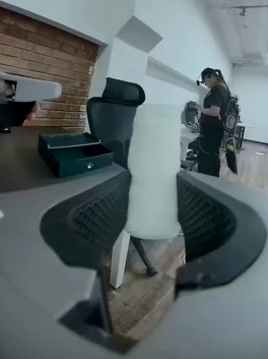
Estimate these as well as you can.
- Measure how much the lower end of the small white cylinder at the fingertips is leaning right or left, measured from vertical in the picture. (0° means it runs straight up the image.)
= Left by 3 degrees.
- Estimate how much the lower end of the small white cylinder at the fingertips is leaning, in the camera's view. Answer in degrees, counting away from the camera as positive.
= 4
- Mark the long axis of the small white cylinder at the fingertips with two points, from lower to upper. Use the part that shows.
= x=151, y=239 and x=158, y=104
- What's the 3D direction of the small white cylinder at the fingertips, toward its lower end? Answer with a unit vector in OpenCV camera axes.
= (-0.07, 0.99, 0.13)
